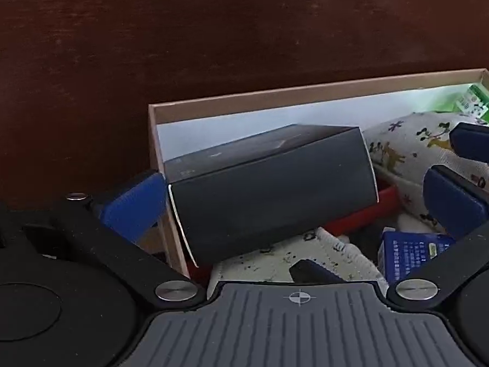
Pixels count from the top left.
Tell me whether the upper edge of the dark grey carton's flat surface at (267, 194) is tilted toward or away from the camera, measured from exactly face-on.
toward the camera
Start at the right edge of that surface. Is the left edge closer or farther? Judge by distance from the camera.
closer
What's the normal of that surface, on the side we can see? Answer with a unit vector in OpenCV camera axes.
x=0.19, y=0.15, z=-0.97
